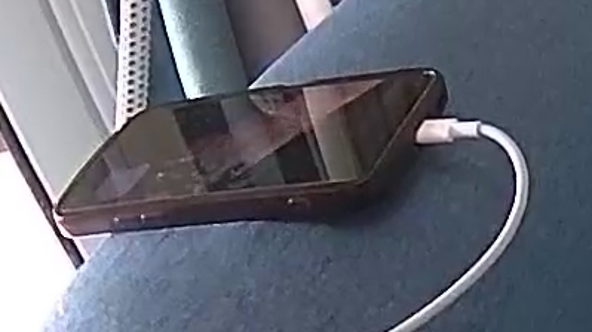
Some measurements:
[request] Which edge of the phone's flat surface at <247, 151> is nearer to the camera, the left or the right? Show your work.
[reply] Normal (right, down, forward): x=-0.37, y=-0.80, z=-0.47
Result: right
